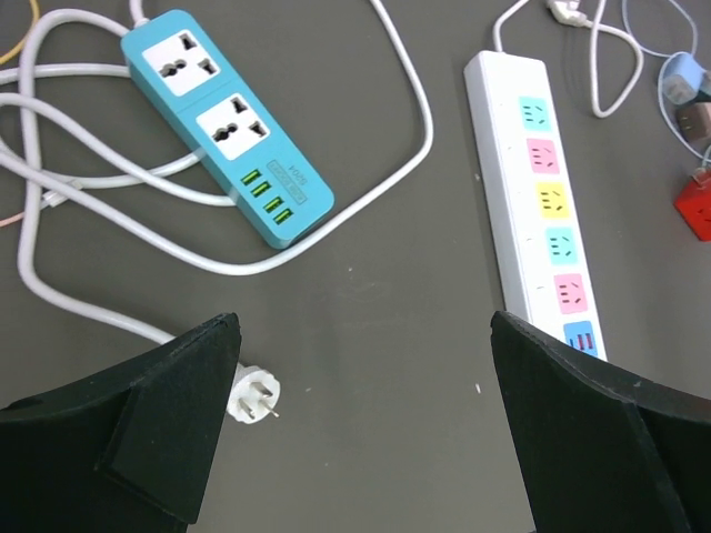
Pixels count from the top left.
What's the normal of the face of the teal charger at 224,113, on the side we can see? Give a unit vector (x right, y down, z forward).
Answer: (0.28, -0.11, -0.95)
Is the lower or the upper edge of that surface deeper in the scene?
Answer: Upper
